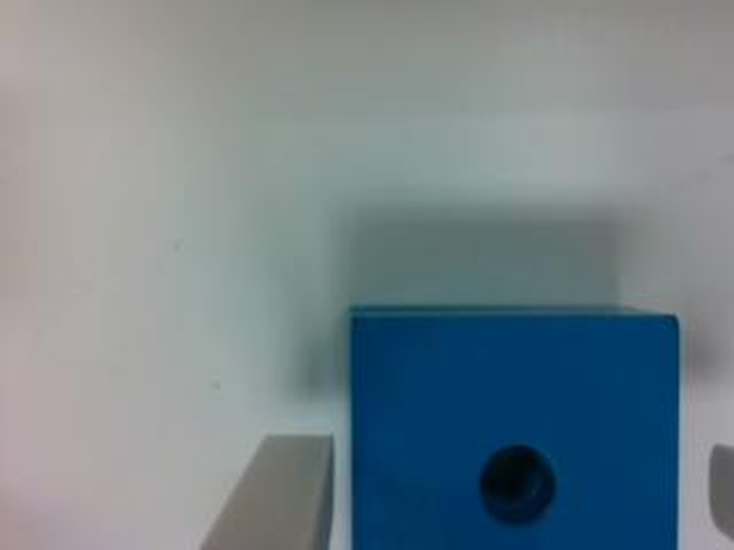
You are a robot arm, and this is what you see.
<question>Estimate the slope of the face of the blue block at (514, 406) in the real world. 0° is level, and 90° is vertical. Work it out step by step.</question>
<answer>Normal (right, down, forward): x=0.05, y=0.00, z=-1.00
Up: x=0.05, y=-0.01, z=-1.00
Result: 1°</answer>
